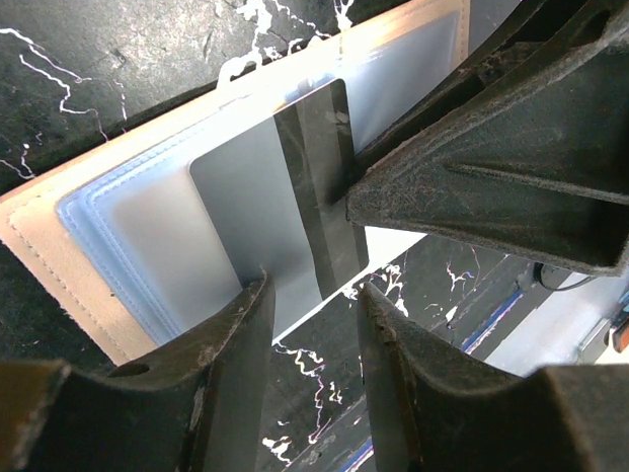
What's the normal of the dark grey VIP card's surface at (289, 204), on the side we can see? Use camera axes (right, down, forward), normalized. [0.60, 0.45, -0.67]
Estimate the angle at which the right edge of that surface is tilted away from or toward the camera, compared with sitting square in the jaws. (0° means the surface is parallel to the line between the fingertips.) 37° away from the camera
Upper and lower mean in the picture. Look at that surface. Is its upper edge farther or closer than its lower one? closer
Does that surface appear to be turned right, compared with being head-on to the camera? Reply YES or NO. YES
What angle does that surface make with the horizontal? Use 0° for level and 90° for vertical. 2°
